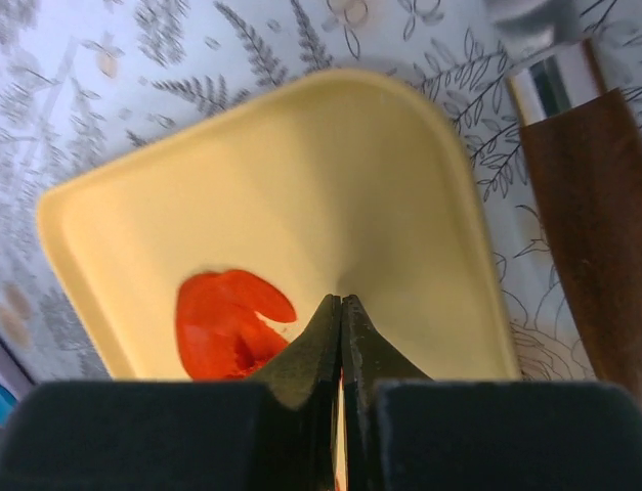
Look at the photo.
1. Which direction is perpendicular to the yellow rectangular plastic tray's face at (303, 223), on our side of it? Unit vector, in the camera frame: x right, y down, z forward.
x=-0.52, y=0.38, z=-0.77
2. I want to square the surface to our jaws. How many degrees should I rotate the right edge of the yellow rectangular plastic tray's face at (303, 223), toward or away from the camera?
turn it 28° away from the camera
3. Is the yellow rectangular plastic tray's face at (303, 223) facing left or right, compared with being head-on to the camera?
left
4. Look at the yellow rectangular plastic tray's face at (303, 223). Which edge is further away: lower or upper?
lower
